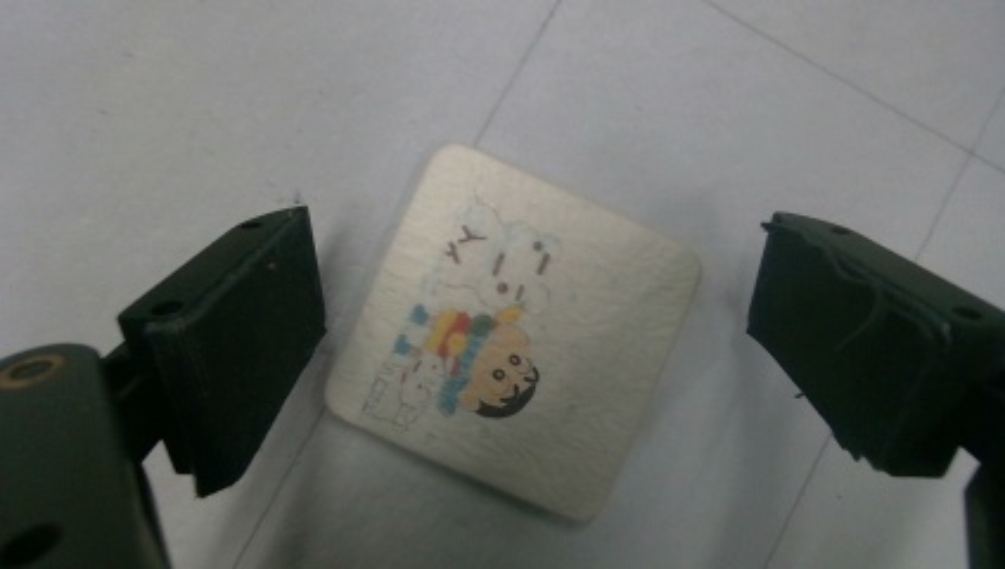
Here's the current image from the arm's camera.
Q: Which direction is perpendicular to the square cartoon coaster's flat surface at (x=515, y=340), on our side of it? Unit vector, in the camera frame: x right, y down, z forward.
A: (0.05, -0.01, -1.00)
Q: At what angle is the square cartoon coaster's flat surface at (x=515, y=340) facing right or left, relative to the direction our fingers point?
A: Right by 3°.
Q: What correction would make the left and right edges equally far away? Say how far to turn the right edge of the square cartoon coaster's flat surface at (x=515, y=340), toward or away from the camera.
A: Turn it toward the camera by 4°.
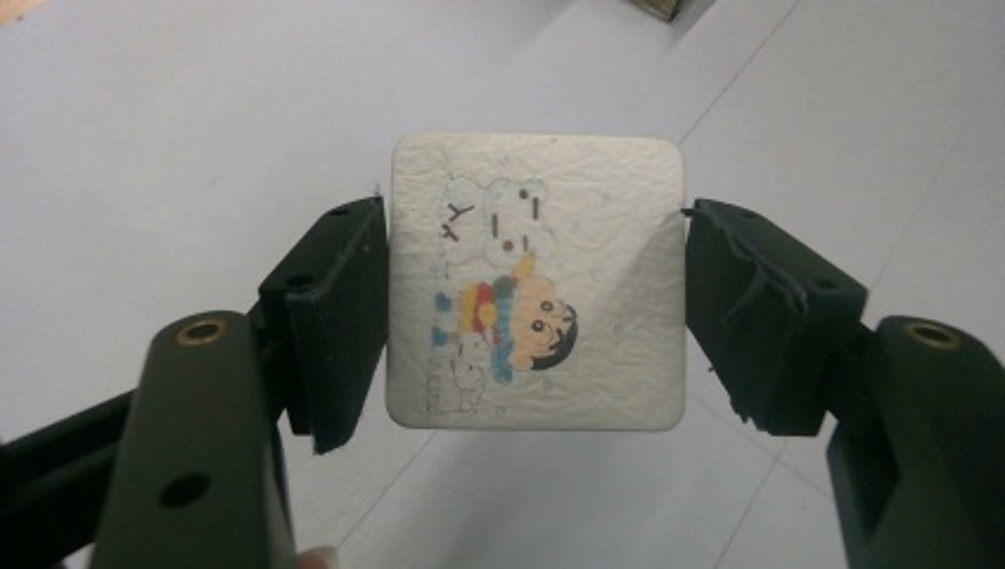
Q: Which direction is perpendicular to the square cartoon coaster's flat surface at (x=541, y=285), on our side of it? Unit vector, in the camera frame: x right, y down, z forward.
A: (0.05, -0.17, -0.98)
